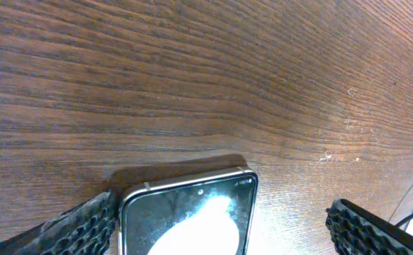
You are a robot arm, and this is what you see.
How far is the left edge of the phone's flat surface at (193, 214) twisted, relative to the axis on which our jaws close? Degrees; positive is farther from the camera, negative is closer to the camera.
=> -31
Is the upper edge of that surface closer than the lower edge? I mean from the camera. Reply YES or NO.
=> YES
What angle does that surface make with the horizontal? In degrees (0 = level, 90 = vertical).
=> 0°
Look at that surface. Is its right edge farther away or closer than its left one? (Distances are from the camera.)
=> farther away
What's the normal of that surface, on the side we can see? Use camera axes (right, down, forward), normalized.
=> [0.44, 0.29, -0.85]
